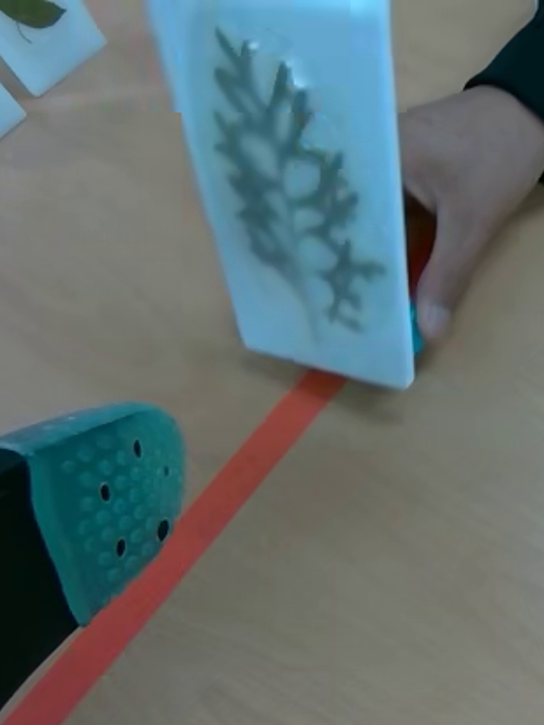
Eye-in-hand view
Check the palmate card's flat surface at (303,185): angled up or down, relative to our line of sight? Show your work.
Normal (right, down, forward): x=-0.56, y=0.55, z=-0.62
Result: down
